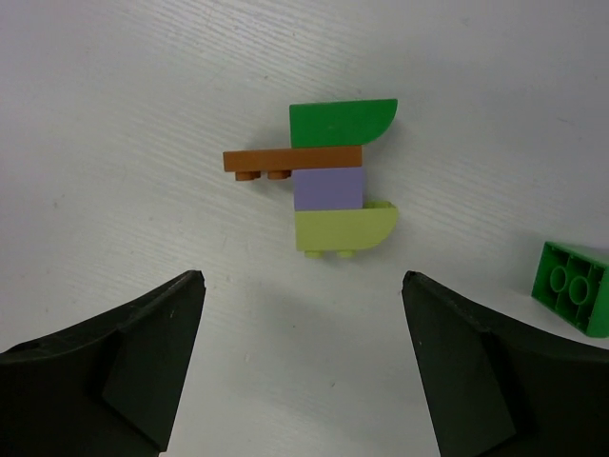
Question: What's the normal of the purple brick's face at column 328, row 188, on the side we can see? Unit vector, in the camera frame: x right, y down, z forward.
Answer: (-0.10, 0.19, -0.98)

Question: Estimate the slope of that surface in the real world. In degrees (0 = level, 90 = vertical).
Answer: 1°

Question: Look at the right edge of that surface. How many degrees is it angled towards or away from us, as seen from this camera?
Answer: Towards us by 2°

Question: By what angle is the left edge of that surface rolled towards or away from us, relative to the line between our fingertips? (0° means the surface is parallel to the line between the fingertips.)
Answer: Away from us by 5°

